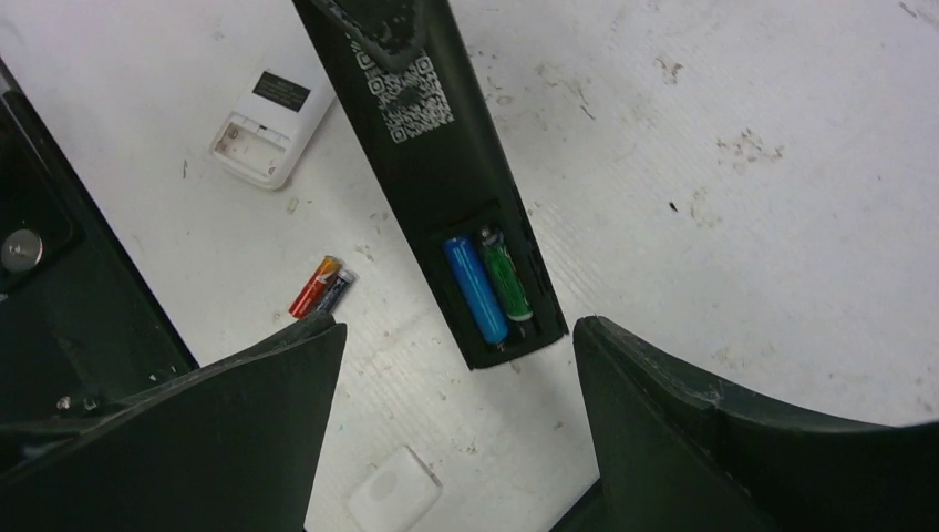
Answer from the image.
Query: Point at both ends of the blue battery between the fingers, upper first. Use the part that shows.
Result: column 453, row 237 and column 501, row 344
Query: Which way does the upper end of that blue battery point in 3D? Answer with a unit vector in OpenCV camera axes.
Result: [-0.38, -0.84, -0.38]
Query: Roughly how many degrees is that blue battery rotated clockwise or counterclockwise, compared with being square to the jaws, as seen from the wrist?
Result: Counterclockwise by 25°.
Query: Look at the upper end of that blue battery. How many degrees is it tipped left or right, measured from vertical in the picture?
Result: Left by 24°.
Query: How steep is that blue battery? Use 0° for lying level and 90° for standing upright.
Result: 33°.
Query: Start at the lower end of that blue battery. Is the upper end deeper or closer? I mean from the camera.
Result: Closer.
